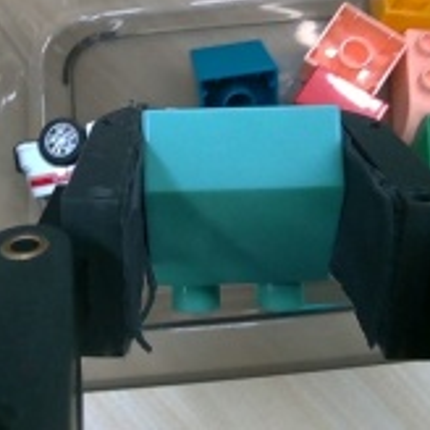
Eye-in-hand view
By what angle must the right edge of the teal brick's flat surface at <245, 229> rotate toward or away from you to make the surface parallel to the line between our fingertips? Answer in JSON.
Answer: {"turn": "none", "degrees": 0}
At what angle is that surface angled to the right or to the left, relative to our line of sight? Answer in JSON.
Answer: {"direction": "right", "degrees": 6}
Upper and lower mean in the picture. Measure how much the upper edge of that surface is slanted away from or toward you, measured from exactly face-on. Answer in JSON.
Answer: {"direction": "toward", "degrees": 33}
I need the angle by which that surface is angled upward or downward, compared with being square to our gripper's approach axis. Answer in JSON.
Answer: {"direction": "down", "degrees": 4}
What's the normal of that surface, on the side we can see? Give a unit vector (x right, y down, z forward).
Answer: (0.05, 0.52, -0.85)
